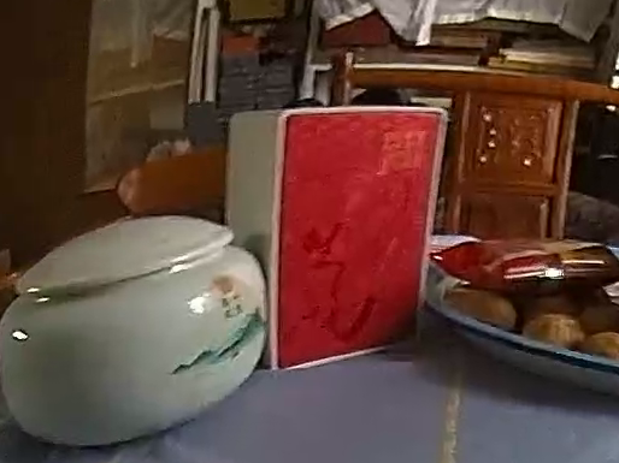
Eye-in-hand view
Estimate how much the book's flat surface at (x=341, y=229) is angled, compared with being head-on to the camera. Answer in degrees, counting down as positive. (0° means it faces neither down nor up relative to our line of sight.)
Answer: 10
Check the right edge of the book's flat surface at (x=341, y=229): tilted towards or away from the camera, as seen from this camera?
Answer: away from the camera
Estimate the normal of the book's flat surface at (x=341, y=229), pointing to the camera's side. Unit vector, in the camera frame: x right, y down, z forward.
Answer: [0.37, 0.16, -0.91]
